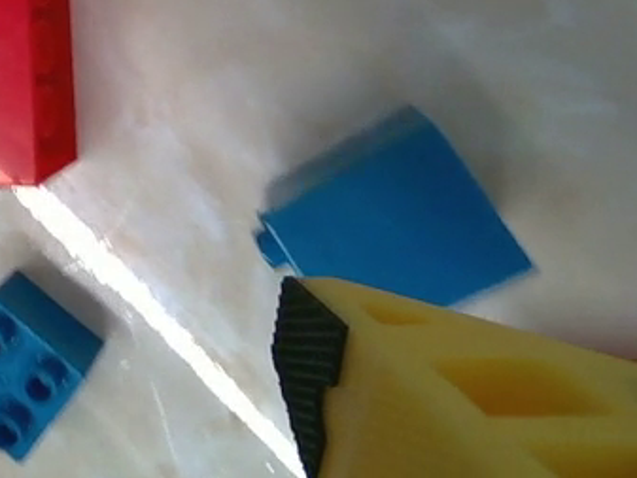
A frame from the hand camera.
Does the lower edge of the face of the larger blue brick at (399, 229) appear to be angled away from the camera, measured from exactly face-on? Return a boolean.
true
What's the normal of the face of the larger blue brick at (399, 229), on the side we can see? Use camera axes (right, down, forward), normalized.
x=0.00, y=0.27, z=-0.96
